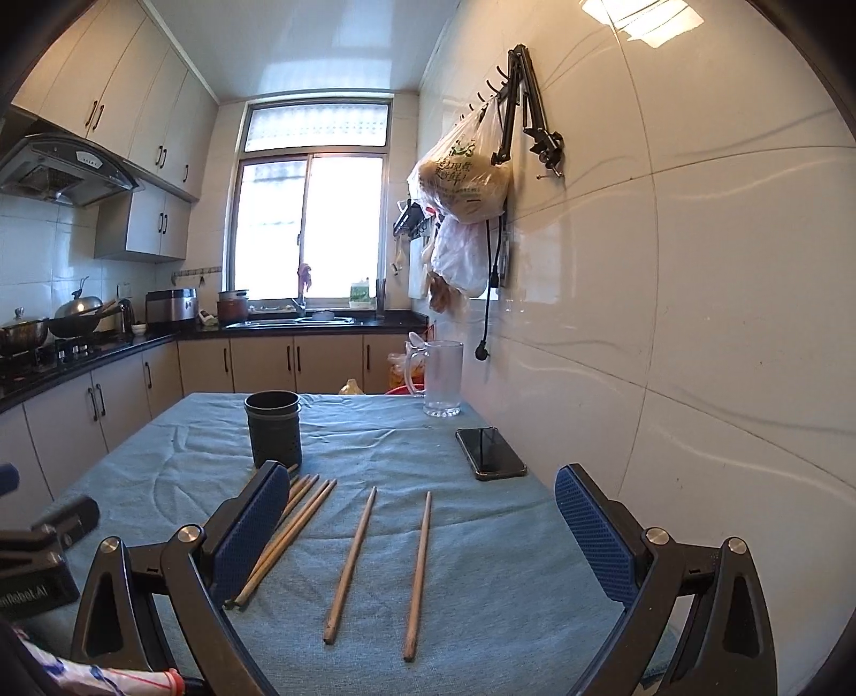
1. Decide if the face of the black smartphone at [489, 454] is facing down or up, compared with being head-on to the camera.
up
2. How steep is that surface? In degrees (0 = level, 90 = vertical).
3 deg
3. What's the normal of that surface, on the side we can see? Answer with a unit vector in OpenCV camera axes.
[0.00, -0.98, -0.18]
